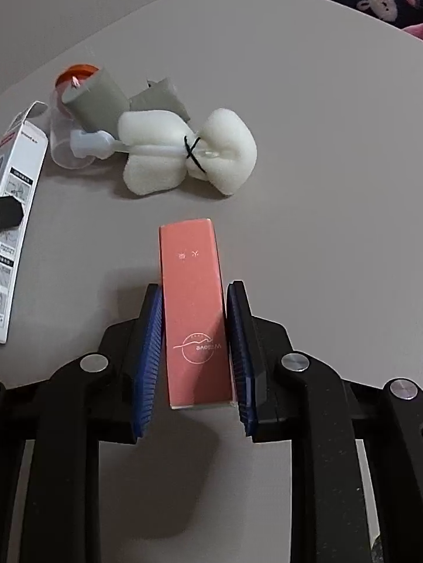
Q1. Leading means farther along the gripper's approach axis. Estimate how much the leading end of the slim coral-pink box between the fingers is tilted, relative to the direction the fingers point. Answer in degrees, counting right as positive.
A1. -3

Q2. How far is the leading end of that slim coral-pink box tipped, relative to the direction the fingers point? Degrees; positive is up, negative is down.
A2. 36

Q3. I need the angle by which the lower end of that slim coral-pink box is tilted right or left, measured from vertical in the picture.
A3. 2 degrees right.

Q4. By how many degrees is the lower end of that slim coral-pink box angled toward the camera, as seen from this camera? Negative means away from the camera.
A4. 23

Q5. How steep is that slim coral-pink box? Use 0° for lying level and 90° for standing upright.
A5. 3 degrees.

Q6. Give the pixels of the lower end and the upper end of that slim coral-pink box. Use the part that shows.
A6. [198, 407] and [191, 219]

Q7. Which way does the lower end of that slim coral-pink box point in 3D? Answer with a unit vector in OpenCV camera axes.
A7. (0.06, 0.89, -0.45)

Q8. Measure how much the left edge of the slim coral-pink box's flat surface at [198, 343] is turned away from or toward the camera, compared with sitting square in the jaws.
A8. 7 degrees away.

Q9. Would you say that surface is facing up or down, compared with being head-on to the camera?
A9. Up.

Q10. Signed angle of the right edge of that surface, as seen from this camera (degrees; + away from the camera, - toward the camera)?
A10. -7

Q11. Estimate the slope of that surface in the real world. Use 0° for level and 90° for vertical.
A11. 10 degrees.

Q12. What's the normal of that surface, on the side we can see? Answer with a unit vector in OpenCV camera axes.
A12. (-0.08, -0.43, -0.90)

